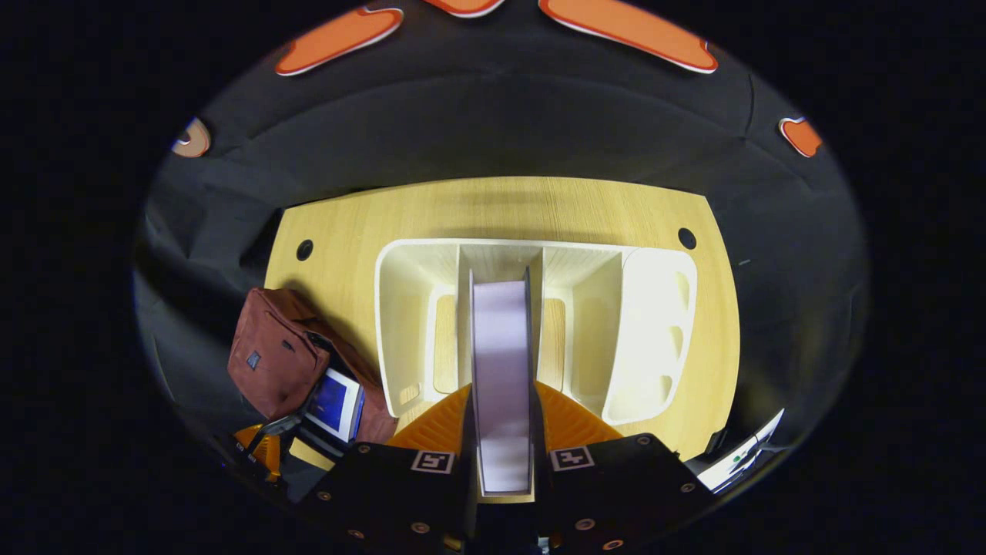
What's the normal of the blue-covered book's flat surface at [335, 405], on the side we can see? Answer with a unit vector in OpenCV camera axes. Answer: (-0.06, -0.17, -0.98)
